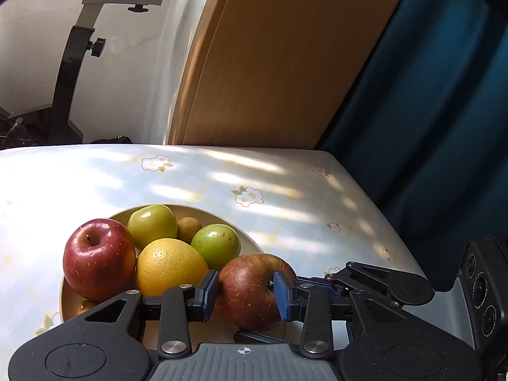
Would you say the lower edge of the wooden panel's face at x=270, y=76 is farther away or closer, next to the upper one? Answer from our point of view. Farther away
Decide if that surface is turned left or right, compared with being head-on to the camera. Right
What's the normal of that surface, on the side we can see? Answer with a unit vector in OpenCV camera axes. [0.38, 0.71, -0.59]
